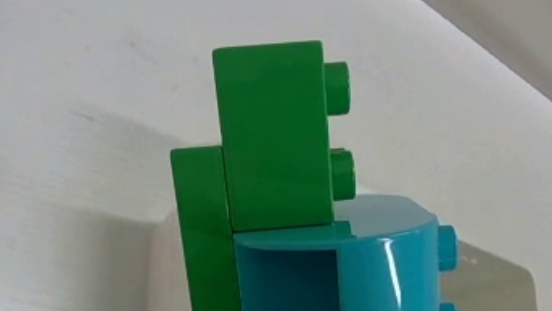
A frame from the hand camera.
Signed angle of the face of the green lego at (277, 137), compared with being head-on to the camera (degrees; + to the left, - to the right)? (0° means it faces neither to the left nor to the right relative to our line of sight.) 1
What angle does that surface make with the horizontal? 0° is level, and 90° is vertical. 46°.
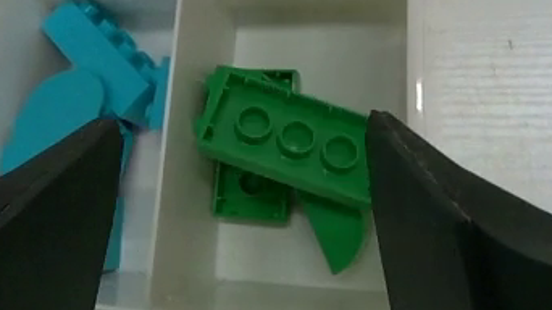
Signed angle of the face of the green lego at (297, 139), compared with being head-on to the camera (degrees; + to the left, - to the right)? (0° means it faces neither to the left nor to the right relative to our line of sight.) 8
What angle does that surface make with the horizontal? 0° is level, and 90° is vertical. 7°.
